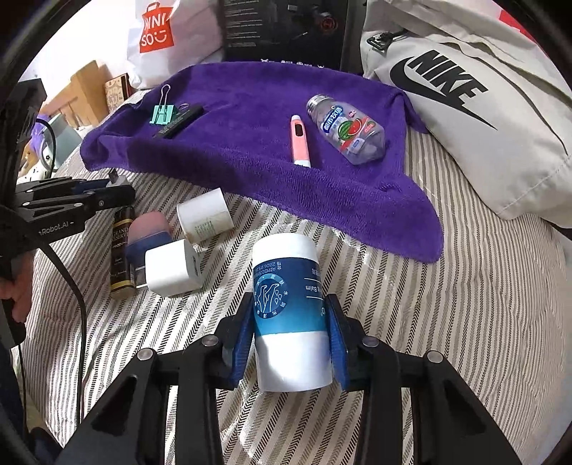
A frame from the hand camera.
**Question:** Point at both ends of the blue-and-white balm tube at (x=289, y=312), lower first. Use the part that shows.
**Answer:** (x=293, y=391) and (x=286, y=233)

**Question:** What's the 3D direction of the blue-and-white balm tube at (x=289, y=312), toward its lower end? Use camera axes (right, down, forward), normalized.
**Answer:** (0.03, 0.86, -0.51)

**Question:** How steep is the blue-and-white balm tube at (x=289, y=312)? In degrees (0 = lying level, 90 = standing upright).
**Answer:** 0 degrees

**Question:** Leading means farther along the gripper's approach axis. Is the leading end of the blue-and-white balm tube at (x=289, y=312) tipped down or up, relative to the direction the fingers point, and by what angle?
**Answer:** up by 48 degrees

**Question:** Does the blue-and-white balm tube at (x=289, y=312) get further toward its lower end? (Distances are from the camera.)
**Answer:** no

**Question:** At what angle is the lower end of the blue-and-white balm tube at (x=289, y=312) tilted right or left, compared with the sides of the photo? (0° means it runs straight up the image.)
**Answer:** right by 2 degrees

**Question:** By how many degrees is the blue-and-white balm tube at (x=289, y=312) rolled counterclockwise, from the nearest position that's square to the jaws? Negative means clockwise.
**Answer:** 3

